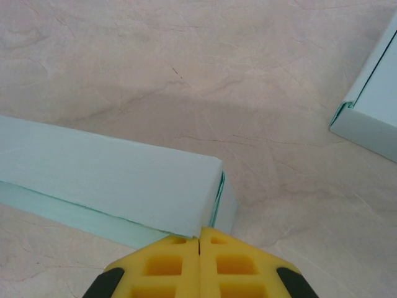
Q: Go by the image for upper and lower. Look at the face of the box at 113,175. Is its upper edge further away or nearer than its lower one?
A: further away
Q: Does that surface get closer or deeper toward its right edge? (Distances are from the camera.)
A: closer
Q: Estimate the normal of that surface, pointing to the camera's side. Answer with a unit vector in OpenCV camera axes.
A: [-0.12, -0.62, -0.77]
